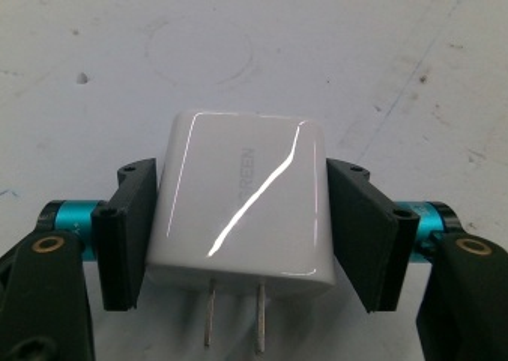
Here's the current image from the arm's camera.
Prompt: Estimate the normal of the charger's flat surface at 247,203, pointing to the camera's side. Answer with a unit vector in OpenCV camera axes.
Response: x=0.11, y=-0.43, z=-0.89

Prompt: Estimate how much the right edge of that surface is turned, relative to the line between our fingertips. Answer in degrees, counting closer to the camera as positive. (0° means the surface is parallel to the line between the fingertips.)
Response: 1

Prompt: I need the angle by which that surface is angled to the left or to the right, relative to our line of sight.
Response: 6 deg right

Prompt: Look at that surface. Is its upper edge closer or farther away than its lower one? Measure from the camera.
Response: Farther away

